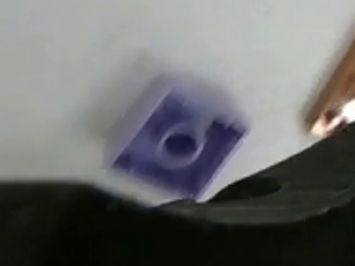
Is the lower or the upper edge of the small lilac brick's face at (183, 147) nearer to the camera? the upper edge
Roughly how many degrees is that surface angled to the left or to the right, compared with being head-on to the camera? 6° to the right
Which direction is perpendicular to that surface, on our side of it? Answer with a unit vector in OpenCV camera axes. (0.10, 0.27, -0.96)
